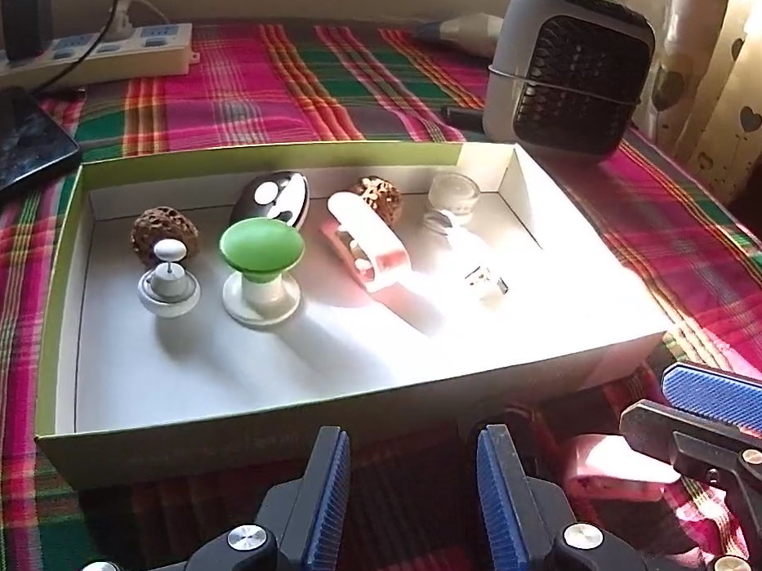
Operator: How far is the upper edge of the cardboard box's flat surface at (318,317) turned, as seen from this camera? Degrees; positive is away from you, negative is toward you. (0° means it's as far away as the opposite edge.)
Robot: 41
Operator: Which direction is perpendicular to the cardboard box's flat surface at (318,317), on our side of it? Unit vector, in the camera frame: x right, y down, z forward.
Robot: [0.18, -0.70, -0.70]
